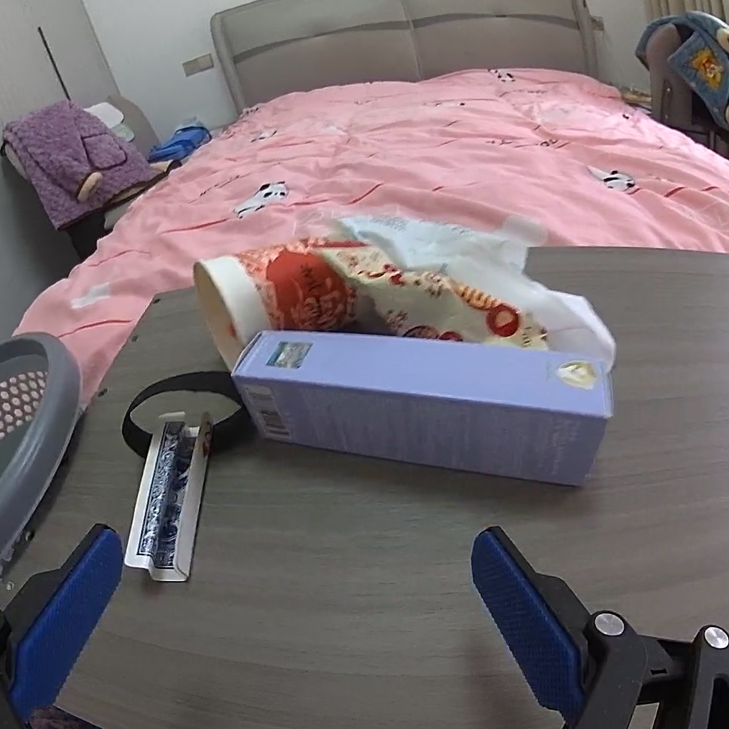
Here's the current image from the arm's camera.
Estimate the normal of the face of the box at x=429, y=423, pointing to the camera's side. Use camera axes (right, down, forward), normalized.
(-0.29, 0.65, -0.70)
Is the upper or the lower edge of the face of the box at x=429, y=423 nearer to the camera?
upper
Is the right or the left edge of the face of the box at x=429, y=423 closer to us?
right
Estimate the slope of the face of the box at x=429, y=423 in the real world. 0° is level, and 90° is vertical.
88 deg
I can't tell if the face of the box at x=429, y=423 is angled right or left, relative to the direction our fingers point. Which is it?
left
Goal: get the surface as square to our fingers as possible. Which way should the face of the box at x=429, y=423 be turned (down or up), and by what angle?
turn it 36 deg up
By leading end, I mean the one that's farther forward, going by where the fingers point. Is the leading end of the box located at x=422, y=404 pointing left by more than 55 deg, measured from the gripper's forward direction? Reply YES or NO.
YES
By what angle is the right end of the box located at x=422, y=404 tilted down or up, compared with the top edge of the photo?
6 deg down
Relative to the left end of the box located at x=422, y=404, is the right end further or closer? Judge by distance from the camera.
closer
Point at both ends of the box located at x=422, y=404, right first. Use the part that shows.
x=610, y=424 and x=231, y=385
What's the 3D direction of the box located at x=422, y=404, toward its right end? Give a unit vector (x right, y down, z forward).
(0.95, 0.06, -0.31)
